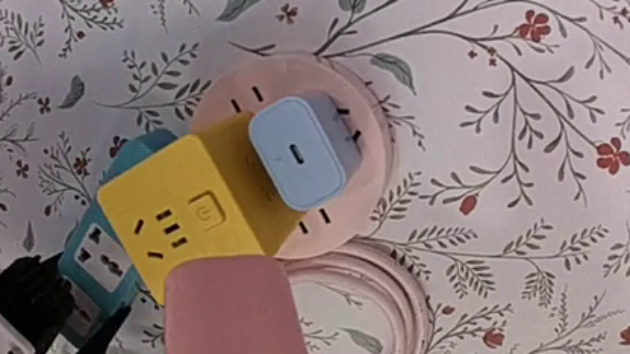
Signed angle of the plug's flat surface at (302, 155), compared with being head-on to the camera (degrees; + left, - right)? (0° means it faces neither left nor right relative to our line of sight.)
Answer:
8
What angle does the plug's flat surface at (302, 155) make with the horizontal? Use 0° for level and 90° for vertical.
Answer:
9°
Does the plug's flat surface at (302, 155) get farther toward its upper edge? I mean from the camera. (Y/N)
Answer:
N
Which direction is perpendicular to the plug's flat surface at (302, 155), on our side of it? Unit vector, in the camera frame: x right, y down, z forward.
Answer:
x=-0.11, y=0.29, z=-0.95
